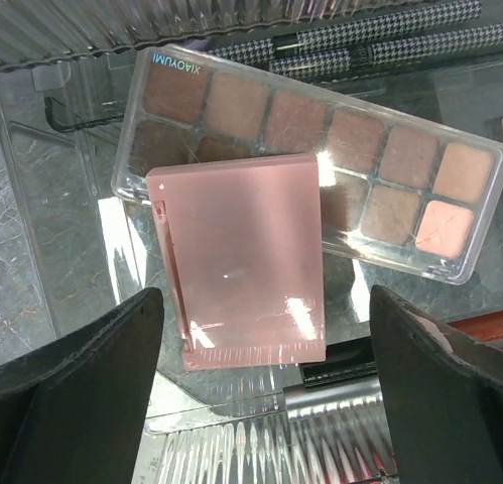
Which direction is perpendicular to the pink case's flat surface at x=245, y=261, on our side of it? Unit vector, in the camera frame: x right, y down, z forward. x=-0.04, y=0.27, z=-0.96
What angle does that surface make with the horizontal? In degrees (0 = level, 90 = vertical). 11 degrees
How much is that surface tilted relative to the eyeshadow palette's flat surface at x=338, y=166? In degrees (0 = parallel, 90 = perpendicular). 6 degrees
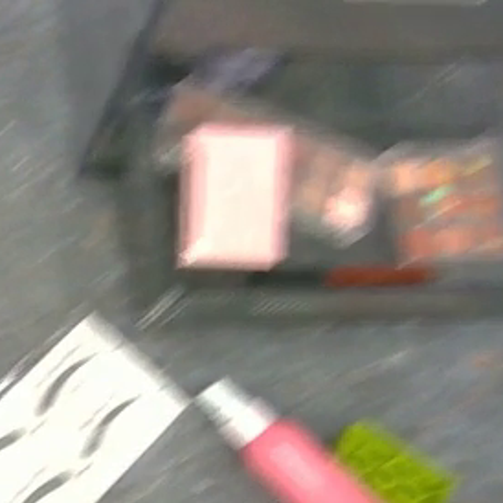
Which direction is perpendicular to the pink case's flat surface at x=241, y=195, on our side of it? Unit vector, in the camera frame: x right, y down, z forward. x=0.41, y=-0.26, z=-0.87
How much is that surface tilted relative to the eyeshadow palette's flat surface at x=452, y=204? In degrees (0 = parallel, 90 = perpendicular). 8 degrees
